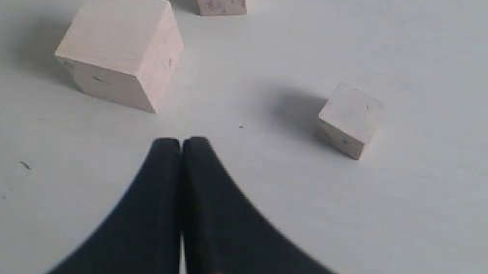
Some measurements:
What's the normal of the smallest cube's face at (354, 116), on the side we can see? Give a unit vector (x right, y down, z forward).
x=-0.06, y=-0.36, z=-0.93

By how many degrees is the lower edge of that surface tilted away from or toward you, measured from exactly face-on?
24° toward me

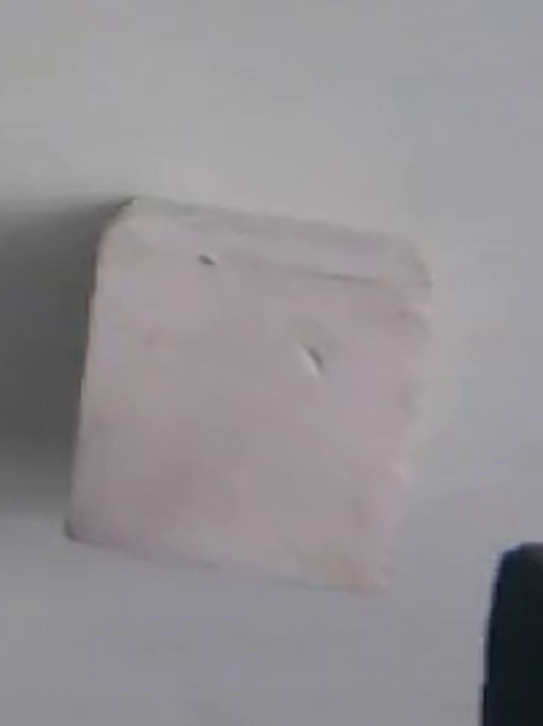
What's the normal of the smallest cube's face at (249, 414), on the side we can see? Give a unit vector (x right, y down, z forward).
x=-0.03, y=0.22, z=-0.98

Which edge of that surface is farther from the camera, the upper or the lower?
the lower edge

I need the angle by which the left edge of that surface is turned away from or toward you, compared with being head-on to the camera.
3° away from me

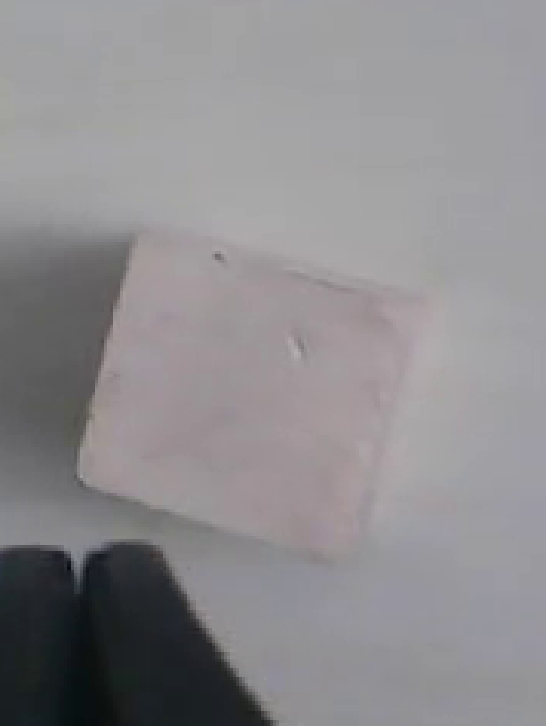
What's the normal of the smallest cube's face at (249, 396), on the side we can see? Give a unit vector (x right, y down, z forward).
x=-0.17, y=0.03, z=-0.98

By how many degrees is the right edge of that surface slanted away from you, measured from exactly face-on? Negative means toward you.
-11

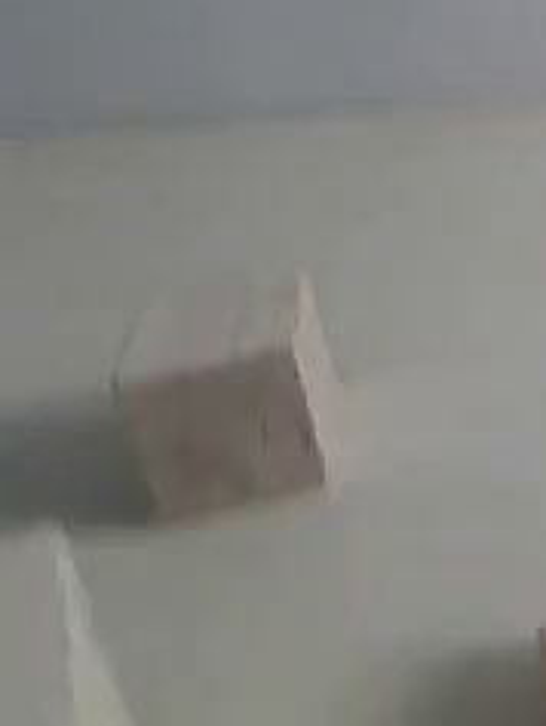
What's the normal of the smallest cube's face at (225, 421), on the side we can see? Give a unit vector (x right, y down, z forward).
x=-0.05, y=0.51, z=-0.86

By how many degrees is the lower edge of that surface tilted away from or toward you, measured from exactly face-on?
33° away from me

